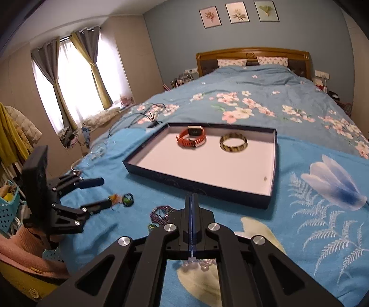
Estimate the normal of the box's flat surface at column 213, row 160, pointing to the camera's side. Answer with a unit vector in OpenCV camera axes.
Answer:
(-0.24, -0.79, -0.57)
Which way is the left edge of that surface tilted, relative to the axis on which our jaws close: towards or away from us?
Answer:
away
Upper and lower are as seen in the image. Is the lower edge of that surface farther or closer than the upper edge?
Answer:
closer
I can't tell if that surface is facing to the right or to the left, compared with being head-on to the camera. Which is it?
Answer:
left
